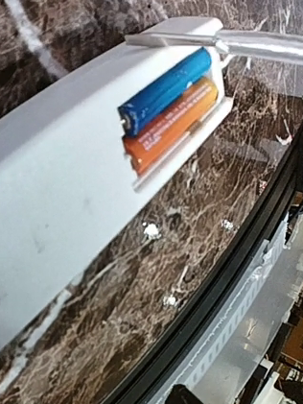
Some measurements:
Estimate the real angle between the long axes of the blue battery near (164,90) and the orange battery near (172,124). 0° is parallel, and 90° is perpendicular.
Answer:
1 degree
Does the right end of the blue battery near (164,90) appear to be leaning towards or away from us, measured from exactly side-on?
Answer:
Away from us
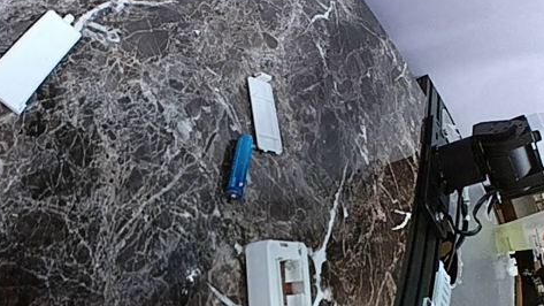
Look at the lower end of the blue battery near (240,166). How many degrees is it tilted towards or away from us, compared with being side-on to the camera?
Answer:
33 degrees towards us
